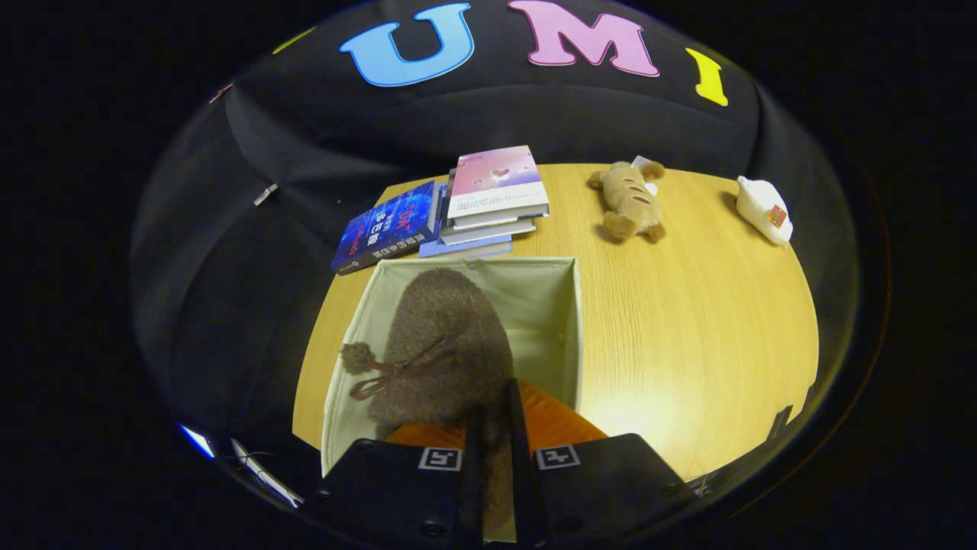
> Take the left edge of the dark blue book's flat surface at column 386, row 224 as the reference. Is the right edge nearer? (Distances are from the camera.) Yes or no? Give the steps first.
Normal (right, down, forward): x=-0.29, y=-0.52, z=-0.81
Result: Yes
